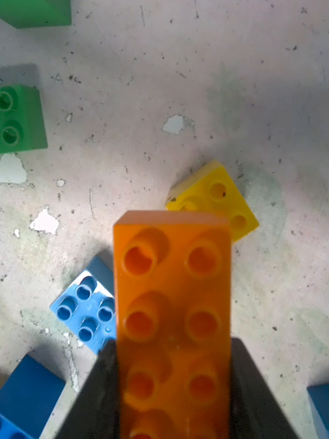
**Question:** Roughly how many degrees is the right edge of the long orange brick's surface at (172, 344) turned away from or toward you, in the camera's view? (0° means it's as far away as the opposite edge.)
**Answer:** 0°.

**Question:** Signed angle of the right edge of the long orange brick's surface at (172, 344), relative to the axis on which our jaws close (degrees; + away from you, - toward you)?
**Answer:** -1

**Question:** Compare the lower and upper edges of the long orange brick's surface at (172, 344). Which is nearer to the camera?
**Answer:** Upper.

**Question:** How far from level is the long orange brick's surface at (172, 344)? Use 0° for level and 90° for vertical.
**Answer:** 5°.

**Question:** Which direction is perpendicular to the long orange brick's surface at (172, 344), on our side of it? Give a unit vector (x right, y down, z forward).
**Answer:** (-0.03, 0.17, -0.98)

